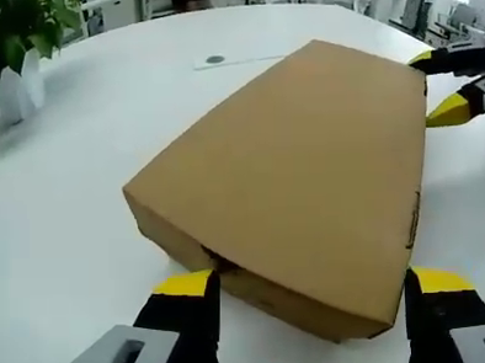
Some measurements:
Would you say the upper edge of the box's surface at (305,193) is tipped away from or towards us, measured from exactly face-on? Away from us
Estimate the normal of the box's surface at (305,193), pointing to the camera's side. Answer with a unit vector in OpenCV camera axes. x=-0.06, y=-0.65, z=-0.76
